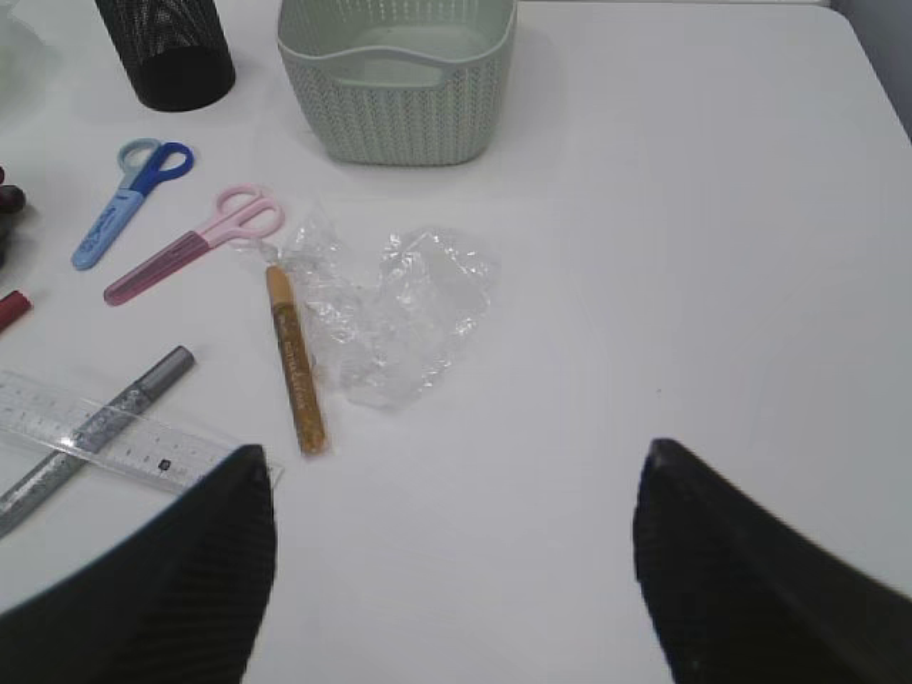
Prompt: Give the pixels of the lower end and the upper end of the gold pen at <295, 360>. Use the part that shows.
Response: <315, 454> and <275, 266>

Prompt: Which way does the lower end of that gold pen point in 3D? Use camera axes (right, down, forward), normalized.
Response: x=0.30, y=0.78, z=-0.55

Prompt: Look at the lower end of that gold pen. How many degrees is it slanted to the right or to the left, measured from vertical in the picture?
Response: To the right by 12°

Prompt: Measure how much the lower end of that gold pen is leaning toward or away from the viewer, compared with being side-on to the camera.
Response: Toward the viewer by 37°

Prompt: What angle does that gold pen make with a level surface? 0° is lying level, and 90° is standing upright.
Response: 0°

